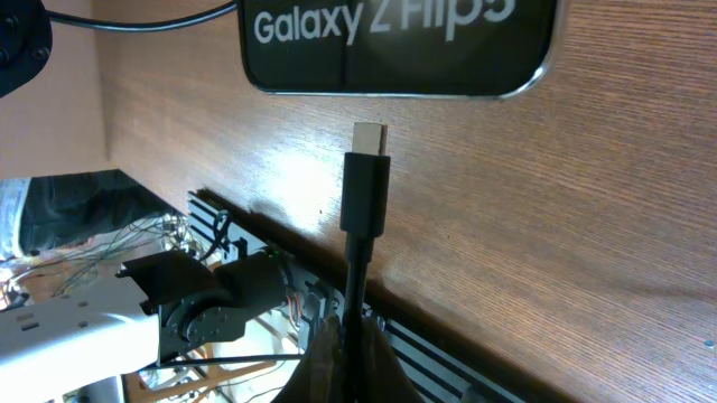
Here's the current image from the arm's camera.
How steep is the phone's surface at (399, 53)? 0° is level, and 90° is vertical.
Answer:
5°.
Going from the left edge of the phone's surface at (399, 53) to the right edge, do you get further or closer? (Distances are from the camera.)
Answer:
Closer.
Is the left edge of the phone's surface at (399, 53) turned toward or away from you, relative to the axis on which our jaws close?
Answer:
Away.
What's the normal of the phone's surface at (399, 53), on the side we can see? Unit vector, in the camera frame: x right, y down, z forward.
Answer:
(-0.57, 0.25, -0.79)
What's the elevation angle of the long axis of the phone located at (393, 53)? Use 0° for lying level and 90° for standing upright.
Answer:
4°.
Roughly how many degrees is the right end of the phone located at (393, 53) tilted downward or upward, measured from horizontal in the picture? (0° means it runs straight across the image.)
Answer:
Up by 1°.
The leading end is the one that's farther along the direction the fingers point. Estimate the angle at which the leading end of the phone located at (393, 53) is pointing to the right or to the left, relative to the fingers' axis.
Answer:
Left by 55°.
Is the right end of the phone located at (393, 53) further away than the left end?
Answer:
No.
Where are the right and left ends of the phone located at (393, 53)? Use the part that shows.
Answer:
(557, 52) and (242, 56)
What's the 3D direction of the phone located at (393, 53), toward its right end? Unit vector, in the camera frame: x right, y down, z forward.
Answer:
(0.82, 0.20, -0.53)
